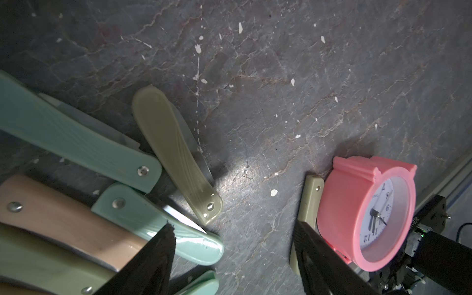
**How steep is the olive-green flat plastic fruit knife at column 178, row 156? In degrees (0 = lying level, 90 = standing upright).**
0°

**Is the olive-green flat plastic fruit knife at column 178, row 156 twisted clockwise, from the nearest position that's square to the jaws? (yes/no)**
no

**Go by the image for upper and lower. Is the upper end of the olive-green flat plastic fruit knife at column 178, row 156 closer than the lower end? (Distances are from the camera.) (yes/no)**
yes

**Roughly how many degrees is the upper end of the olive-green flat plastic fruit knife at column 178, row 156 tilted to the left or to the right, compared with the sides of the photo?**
left by 28°

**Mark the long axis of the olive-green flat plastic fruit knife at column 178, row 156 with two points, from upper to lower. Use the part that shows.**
column 142, row 88 and column 213, row 220

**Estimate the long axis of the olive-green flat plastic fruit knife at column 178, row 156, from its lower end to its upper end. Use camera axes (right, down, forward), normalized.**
x=-0.39, y=-0.87, z=-0.32

